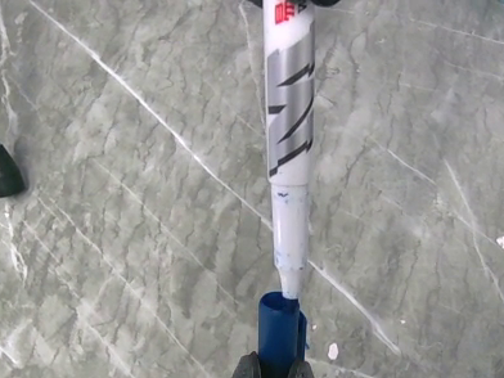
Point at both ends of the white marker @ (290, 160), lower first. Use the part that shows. (291, 297) and (288, 0)
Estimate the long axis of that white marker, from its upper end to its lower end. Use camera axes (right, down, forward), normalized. (0.04, 0.94, 0.33)
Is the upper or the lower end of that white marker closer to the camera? upper
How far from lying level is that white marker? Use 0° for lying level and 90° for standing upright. 45 deg
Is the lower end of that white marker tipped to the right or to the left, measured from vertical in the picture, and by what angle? 1 deg right
